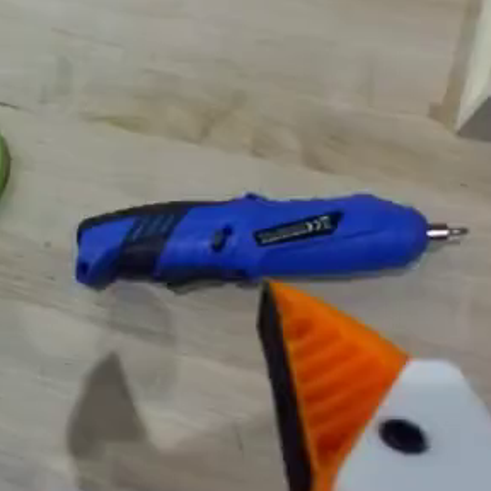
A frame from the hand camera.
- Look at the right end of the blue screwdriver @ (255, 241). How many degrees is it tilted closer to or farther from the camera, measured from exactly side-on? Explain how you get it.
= Ends: right (466, 234); left (74, 246)
Axis, left to right (right, down, forward): (1.00, -0.03, 0.04)
Result: farther by 3 degrees
